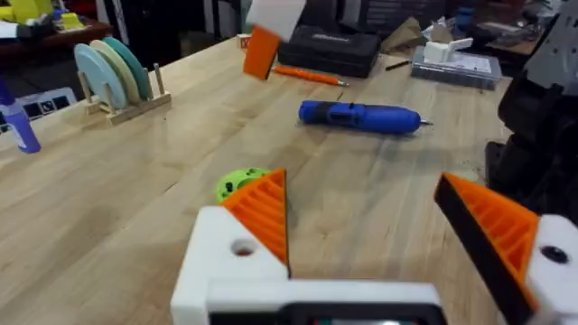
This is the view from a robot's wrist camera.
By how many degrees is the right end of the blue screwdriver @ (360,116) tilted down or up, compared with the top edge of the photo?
Down by 6°.
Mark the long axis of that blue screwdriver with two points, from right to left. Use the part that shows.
(426,124) and (298,110)
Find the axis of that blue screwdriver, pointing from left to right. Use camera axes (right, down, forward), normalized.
(0.98, 0.13, -0.16)
